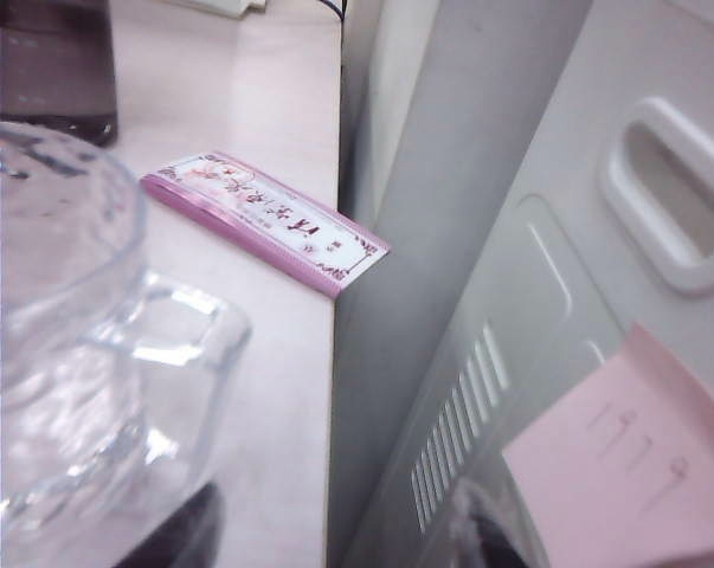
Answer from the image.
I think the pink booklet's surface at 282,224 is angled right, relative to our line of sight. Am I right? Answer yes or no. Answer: yes
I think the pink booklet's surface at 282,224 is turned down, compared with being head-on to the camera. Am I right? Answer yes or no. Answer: no
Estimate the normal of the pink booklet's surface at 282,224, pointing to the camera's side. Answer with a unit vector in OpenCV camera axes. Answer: (0.24, -0.74, -0.63)
